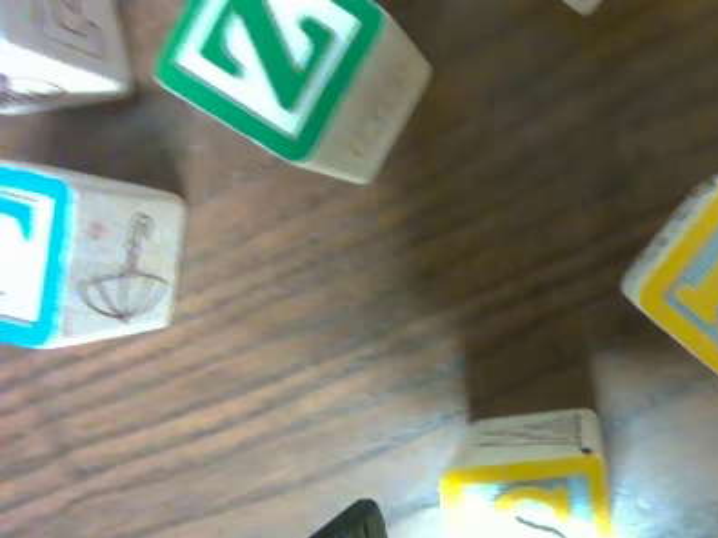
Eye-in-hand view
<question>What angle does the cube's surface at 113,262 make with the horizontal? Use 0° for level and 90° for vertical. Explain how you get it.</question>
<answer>Normal (right, down, forward): x=0.92, y=0.20, z=-0.33
Up: x=-0.34, y=0.04, z=-0.94
Result: 90 degrees</answer>
